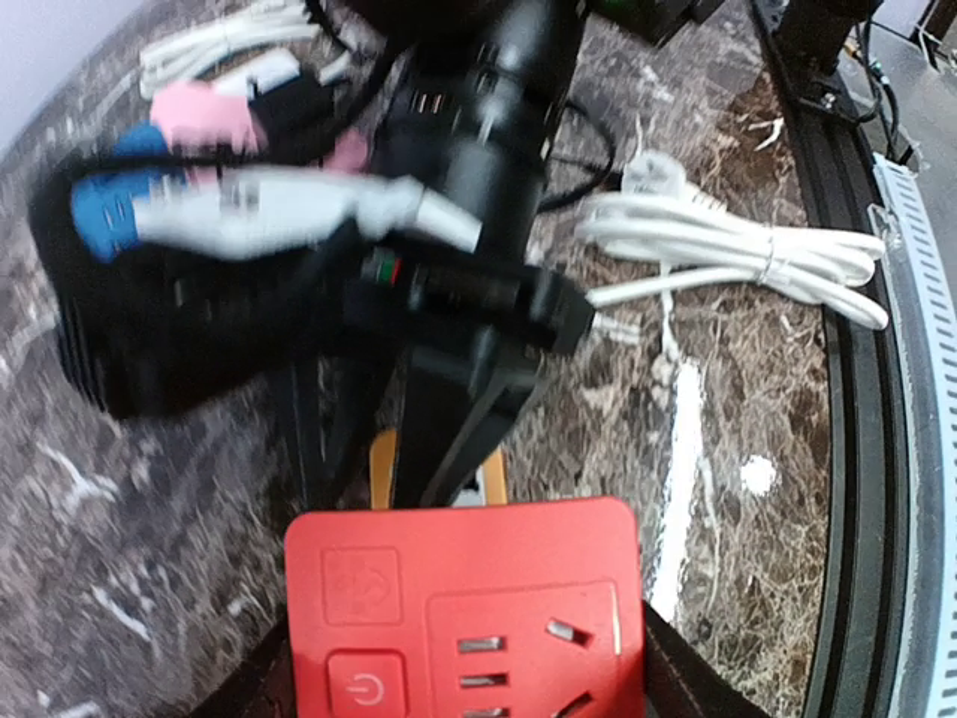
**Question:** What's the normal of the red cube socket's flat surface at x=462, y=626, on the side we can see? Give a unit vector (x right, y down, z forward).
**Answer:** [0.04, -0.30, -0.95]

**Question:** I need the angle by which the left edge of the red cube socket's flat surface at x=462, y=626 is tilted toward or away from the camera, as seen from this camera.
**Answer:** Toward by 1°

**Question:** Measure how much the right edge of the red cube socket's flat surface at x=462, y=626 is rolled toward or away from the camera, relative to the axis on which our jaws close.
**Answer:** Away by 2°

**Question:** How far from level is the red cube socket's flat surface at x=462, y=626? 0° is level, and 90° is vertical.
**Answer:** 8°

